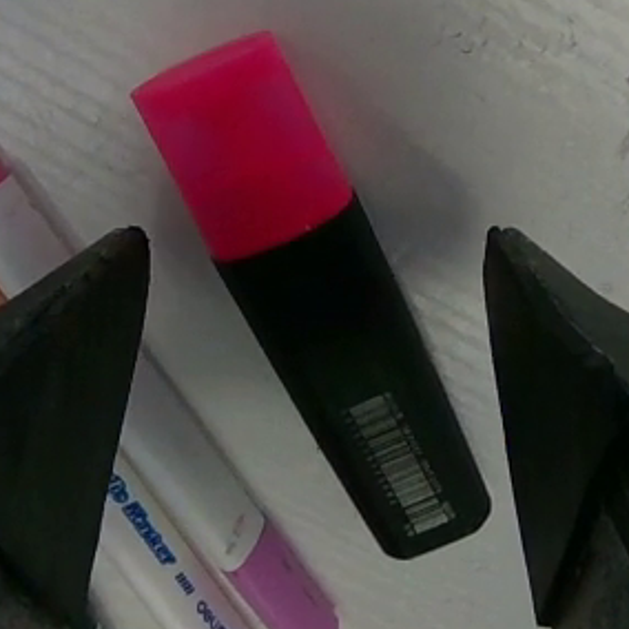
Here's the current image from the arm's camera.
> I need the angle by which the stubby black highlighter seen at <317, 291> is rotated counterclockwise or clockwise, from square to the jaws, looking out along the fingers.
counterclockwise by 28 degrees
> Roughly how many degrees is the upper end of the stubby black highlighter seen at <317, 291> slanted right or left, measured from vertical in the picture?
left by 27 degrees
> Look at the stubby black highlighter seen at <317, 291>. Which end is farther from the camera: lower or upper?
lower
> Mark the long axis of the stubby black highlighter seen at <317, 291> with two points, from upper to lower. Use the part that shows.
<196, 56> and <449, 546>
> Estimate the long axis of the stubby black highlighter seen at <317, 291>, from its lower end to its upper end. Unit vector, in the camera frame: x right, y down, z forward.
x=-0.43, y=-0.79, z=-0.45
